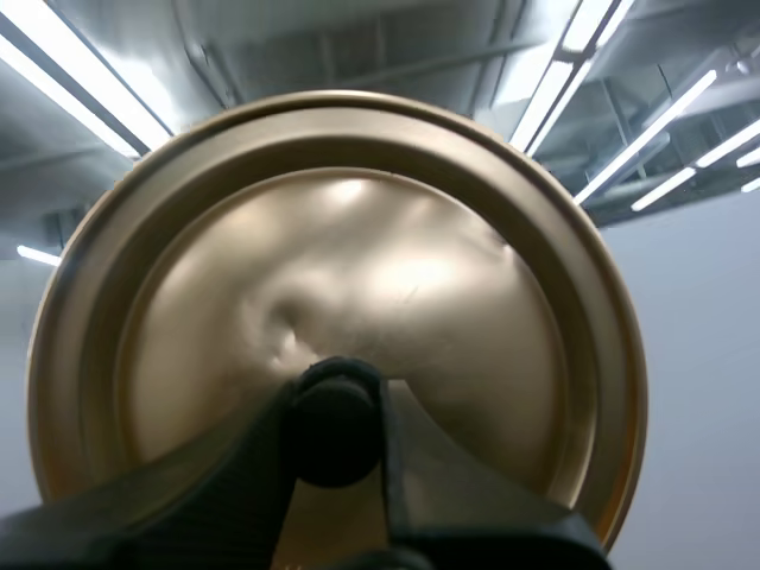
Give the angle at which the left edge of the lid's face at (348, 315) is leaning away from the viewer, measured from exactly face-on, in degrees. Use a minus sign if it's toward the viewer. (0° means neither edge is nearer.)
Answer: 5
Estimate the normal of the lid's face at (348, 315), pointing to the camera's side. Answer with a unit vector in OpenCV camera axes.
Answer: x=-0.01, y=-0.05, z=-1.00
